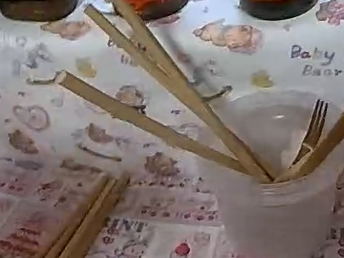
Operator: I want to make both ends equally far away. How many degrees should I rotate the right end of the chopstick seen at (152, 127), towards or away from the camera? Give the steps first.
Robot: Ends: right (250, 171); left (57, 75)
Axis, left to right (right, down, forward): [0.67, 0.35, 0.65]
Result: Turn it 41° towards the camera.
